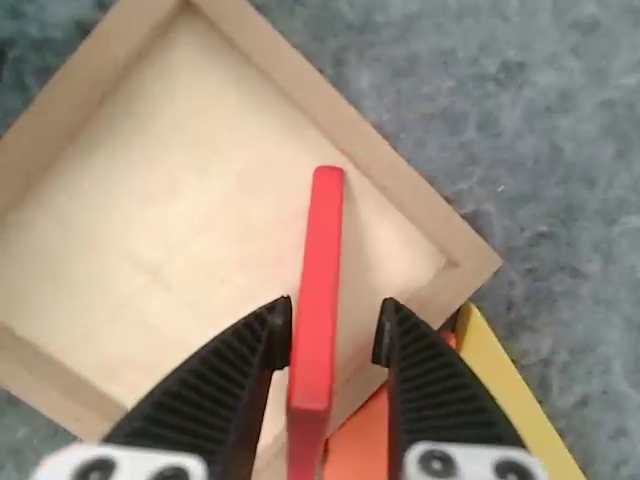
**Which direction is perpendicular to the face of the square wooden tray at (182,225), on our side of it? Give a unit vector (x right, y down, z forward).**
(0.14, 0.15, -0.98)

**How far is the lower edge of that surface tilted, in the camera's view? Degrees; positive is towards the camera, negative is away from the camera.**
-7

